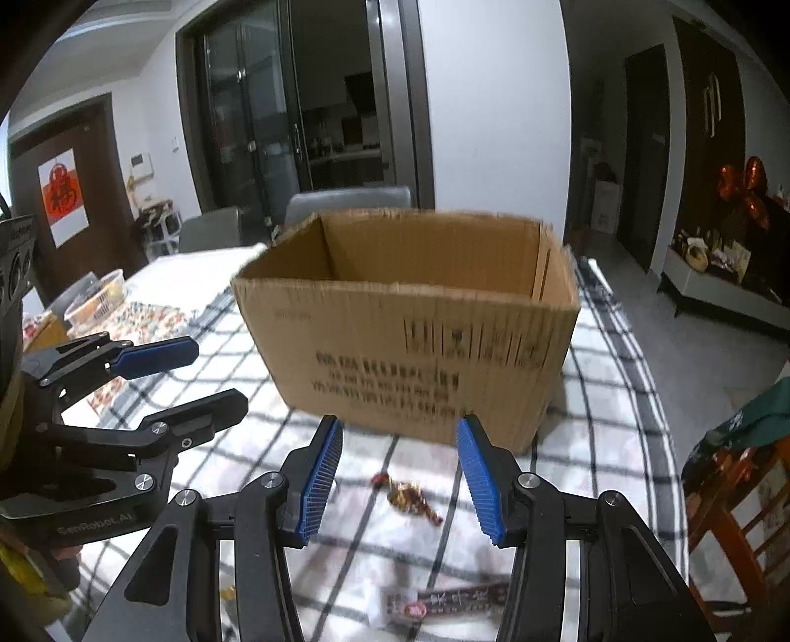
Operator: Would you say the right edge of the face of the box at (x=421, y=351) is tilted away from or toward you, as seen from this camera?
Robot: toward
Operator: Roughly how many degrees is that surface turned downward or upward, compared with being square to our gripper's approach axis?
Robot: down by 28 deg
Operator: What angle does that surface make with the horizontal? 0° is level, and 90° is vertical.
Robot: 89 deg
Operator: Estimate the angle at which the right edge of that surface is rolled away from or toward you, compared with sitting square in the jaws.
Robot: toward by 17 deg
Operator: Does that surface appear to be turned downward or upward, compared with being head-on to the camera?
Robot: down
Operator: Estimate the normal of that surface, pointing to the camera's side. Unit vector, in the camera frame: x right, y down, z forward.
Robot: (-0.31, 0.60, -0.74)
